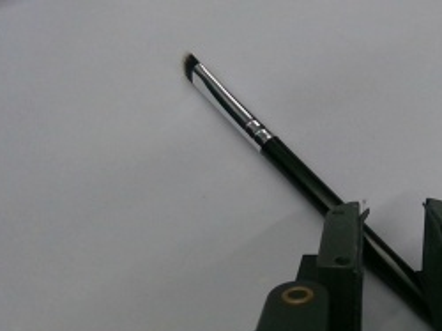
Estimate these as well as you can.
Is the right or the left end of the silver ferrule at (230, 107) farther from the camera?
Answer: left
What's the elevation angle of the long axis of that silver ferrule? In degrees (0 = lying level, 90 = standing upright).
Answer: 1 degree
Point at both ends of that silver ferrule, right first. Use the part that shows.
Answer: (266, 142) and (191, 69)
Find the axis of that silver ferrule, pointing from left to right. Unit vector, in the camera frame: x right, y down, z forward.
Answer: (0.55, 0.61, -0.57)
